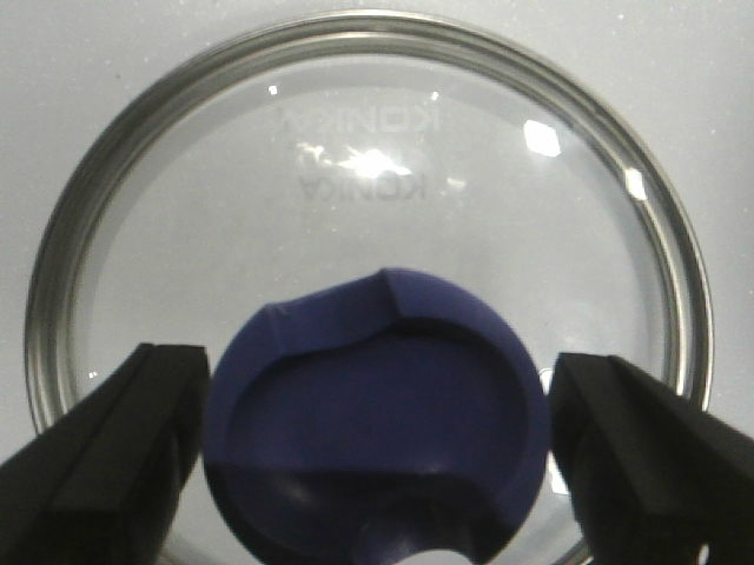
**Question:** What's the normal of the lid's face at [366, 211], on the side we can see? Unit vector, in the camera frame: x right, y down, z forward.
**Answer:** (-0.01, 0.15, -0.99)

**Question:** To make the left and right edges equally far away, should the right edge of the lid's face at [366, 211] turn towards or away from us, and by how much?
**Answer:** Turn it 2 degrees away from us.

